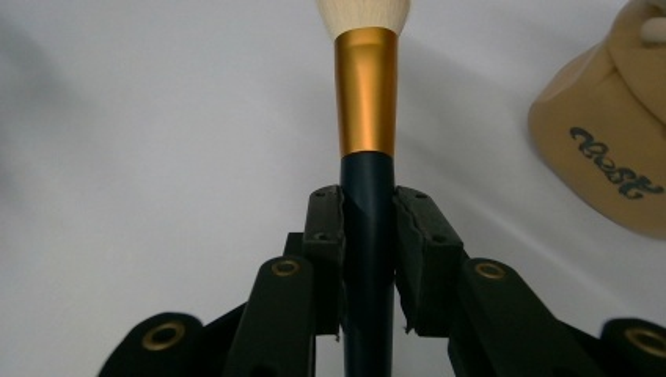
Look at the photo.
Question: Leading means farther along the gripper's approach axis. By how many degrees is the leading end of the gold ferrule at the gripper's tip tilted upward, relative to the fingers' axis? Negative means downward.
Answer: 72

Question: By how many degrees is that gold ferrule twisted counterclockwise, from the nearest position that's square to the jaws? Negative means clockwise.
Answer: 2

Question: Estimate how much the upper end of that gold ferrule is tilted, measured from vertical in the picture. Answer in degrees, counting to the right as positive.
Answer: -1

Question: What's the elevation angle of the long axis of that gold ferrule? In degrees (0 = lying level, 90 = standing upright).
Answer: 20°

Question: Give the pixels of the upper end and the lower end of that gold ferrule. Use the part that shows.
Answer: (365, 28) and (369, 157)

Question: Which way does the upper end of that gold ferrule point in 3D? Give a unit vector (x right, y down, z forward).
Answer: x=-0.02, y=-1.00, z=0.00

